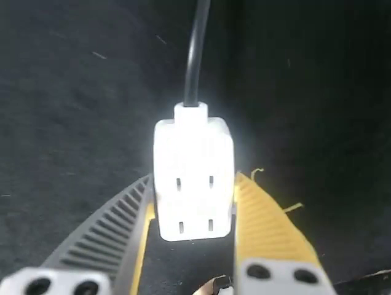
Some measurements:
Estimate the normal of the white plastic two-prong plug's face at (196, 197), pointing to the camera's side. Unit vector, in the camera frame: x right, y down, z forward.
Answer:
(0.04, 0.39, -0.92)
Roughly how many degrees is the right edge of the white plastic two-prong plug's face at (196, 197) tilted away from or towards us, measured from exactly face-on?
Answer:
Away by 3 deg.
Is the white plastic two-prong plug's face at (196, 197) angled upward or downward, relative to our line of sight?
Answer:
Down.
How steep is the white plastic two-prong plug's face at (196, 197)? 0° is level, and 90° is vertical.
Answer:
8 deg.
